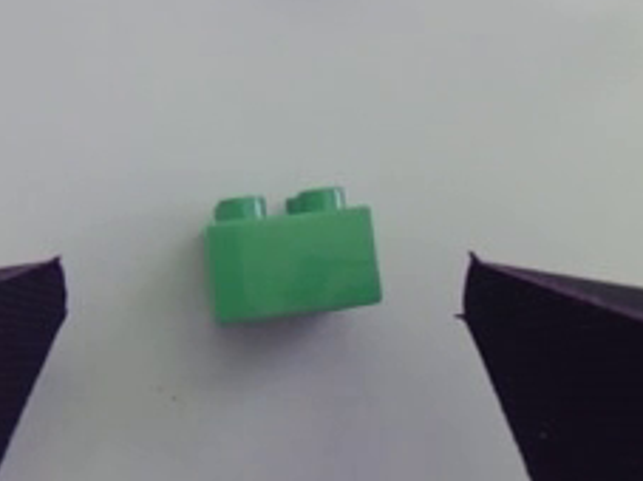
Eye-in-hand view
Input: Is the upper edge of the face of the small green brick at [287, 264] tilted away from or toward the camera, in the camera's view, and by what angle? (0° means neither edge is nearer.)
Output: 3° toward
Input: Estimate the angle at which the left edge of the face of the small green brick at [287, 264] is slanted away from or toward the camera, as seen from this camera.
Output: 7° toward
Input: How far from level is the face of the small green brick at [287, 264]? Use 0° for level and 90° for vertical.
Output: 3°
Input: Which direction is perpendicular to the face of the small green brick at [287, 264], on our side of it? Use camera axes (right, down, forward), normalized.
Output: [0.17, 0.02, -0.98]
